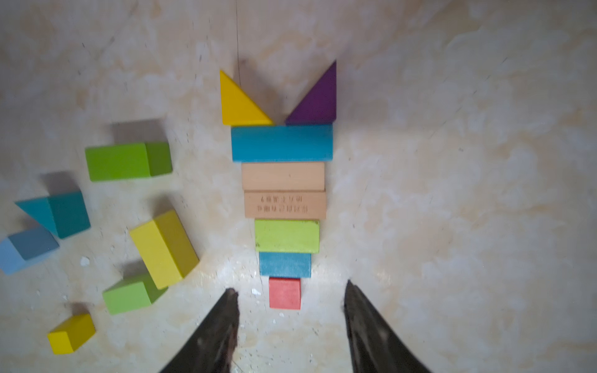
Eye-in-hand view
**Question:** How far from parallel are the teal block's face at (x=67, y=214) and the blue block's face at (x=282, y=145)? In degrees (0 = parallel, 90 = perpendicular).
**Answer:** 87°

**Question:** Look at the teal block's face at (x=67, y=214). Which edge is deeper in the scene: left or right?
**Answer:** the right edge

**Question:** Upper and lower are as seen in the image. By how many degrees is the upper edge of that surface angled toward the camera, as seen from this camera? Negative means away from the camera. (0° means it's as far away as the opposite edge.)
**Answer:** -5

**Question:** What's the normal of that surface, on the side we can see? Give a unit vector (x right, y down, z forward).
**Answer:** [0.98, -0.13, -0.14]

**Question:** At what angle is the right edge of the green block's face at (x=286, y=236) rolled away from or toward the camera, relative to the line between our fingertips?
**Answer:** 6° toward the camera

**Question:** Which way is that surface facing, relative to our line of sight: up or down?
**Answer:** down

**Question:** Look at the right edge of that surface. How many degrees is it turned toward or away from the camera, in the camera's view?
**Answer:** 8° toward the camera

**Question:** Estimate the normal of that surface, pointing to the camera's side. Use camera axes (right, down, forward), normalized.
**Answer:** [-0.08, 0.16, -0.98]

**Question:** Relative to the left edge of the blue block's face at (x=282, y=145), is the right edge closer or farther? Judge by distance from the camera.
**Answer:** closer

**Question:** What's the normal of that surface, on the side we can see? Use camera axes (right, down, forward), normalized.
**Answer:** [-0.07, 0.18, -0.98]

